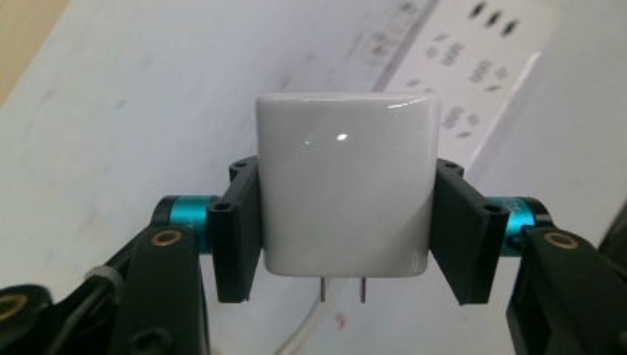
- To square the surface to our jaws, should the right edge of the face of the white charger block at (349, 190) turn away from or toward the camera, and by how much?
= turn it 2° away from the camera
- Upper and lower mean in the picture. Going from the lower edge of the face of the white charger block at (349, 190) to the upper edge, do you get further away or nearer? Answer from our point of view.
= nearer
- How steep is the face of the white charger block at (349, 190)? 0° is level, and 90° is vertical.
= 17°
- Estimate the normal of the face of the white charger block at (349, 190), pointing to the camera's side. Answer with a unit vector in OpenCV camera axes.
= x=-0.04, y=0.24, z=-0.97
